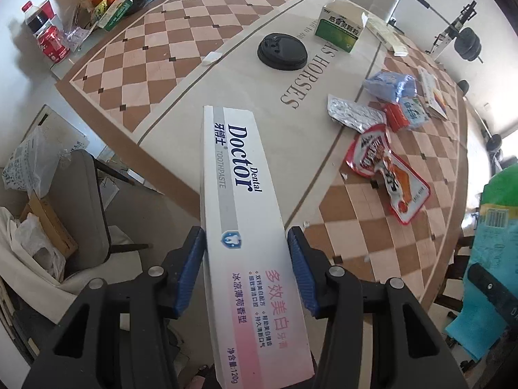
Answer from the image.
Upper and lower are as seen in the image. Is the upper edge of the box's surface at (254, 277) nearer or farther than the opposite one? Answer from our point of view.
Farther.
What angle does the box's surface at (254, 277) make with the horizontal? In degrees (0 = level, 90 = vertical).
29°.
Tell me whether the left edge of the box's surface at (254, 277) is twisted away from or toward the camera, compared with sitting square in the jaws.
Toward.
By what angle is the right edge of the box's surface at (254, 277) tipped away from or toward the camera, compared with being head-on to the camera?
15° away.
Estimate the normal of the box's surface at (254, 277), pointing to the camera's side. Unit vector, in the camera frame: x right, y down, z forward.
(0.26, -0.60, -0.76)
